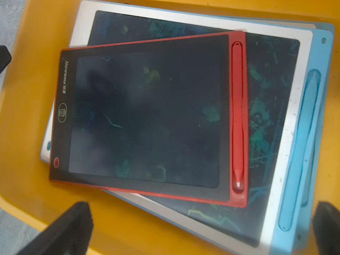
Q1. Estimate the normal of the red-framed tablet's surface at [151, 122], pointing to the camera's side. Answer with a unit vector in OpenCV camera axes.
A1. [-0.46, 0.05, -0.88]

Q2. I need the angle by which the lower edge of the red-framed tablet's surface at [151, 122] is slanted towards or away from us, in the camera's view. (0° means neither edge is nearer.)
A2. 2° away.

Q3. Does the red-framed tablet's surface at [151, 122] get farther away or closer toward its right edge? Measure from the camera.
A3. Closer.

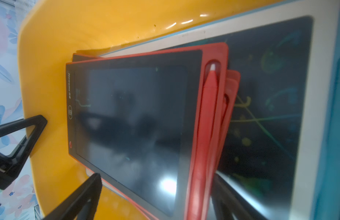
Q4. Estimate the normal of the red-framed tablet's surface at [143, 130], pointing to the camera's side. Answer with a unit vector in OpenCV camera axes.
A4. [-0.44, 0.09, -0.89]

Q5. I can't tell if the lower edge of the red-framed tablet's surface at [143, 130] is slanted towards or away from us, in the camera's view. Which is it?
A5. Away.

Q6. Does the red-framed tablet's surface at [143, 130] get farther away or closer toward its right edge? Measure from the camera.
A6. Closer.

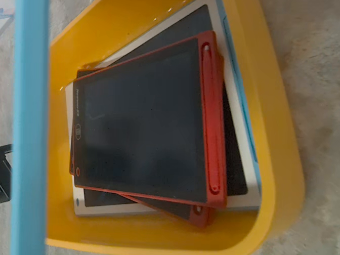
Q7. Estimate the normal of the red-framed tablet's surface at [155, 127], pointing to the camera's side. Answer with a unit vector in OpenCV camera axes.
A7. [-0.67, -0.02, -0.74]

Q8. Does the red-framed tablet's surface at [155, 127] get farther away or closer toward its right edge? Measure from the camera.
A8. Closer.

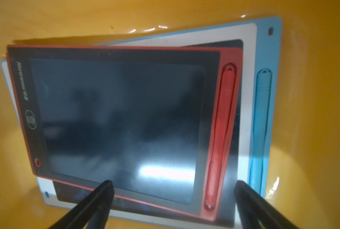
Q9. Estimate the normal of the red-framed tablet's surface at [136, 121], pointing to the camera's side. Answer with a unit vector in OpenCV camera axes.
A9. [-0.22, 0.19, -0.96]

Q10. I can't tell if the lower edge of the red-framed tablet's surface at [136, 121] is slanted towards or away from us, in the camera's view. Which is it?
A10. Away.

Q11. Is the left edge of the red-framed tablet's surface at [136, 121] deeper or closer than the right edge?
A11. Deeper.

